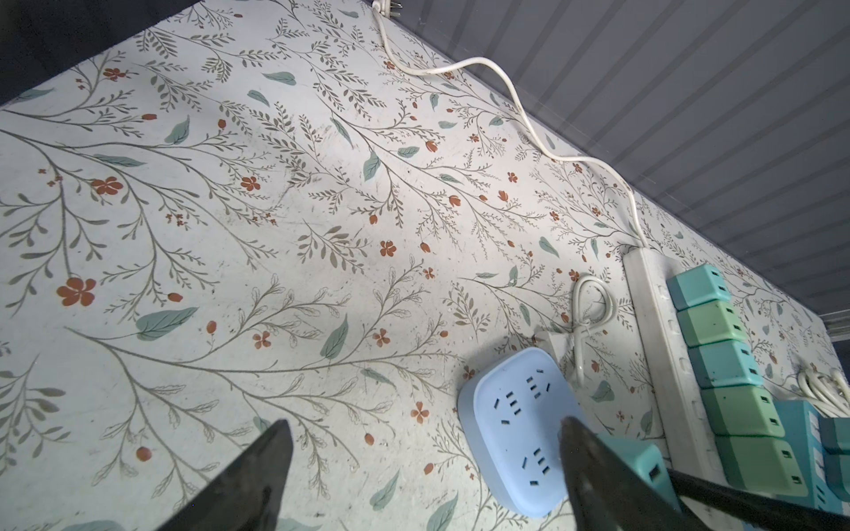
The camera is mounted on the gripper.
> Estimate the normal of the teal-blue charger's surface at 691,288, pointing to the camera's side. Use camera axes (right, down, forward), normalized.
(-0.93, -0.24, -0.28)
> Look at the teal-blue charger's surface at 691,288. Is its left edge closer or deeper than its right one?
deeper
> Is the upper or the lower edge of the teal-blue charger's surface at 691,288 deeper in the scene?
the upper edge
